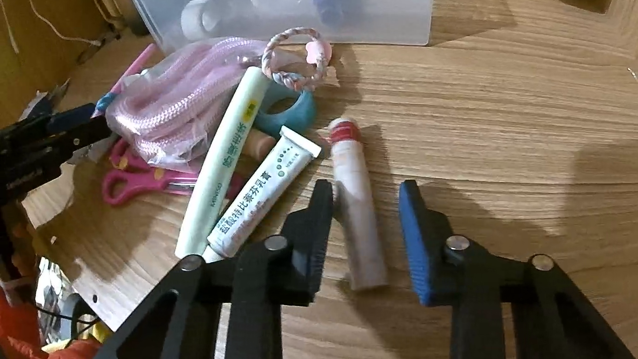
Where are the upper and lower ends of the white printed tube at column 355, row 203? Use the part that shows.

column 340, row 118 and column 371, row 288

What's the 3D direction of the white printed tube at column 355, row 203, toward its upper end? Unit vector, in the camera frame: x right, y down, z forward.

x=-0.10, y=-0.91, z=0.41

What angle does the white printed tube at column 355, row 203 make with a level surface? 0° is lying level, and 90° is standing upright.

4°

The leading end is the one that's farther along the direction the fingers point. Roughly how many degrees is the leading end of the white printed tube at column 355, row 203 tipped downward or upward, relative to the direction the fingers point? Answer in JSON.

{"direction": "up", "degrees": 40}

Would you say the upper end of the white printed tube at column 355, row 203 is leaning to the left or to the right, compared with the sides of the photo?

left

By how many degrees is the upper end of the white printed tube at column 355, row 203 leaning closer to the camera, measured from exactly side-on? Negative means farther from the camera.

-20

